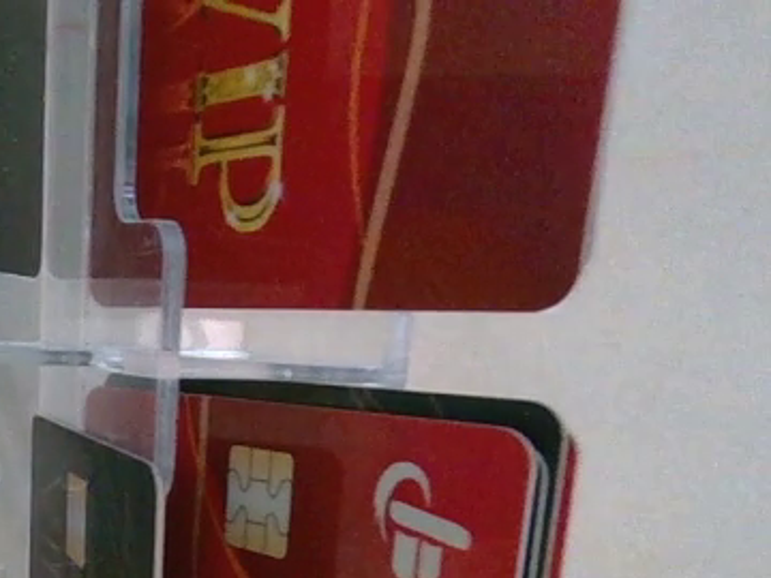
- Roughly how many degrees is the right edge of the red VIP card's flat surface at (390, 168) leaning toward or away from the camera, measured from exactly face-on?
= 27° toward
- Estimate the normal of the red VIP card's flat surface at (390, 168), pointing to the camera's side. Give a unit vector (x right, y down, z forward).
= (-0.44, -0.07, -0.89)
